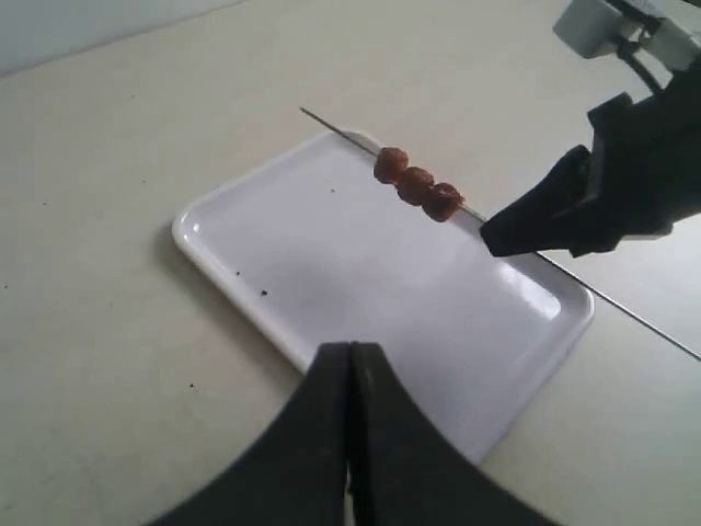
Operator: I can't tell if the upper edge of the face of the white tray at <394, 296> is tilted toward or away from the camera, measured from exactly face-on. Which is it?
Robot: away
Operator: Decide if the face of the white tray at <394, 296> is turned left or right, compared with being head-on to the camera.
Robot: right
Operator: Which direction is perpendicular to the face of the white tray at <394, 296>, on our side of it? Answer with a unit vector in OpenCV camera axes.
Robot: x=0.09, y=-0.62, z=-0.78
